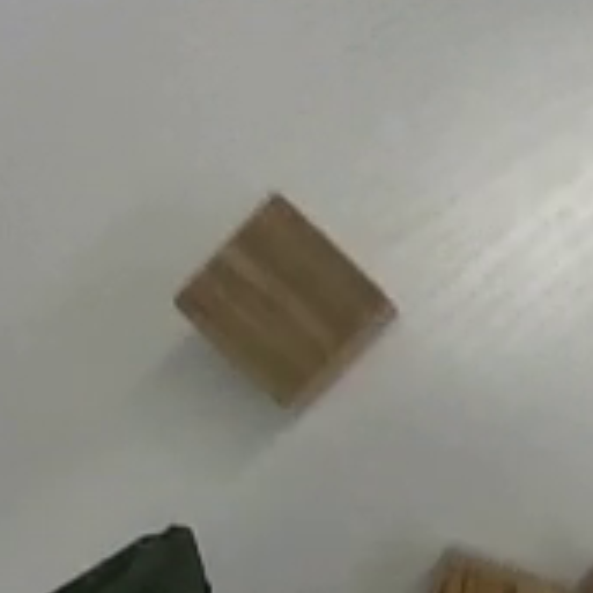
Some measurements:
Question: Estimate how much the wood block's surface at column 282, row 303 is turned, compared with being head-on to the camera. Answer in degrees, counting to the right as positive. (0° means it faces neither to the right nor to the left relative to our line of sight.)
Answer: -8

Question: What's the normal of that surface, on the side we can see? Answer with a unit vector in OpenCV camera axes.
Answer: (-0.12, -0.05, -0.99)

